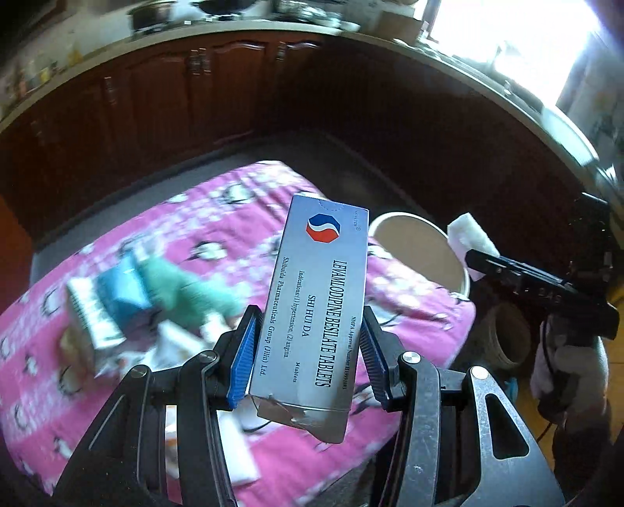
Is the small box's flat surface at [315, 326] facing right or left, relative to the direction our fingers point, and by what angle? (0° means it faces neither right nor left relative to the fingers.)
3° right

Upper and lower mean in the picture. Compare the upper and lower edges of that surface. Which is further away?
the upper edge

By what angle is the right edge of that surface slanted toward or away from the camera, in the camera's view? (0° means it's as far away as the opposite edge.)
5° away from the camera

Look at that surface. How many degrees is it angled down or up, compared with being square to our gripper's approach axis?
41° up

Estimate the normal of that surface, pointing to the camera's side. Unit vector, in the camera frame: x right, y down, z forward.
x=0.07, y=-0.44, z=-0.90

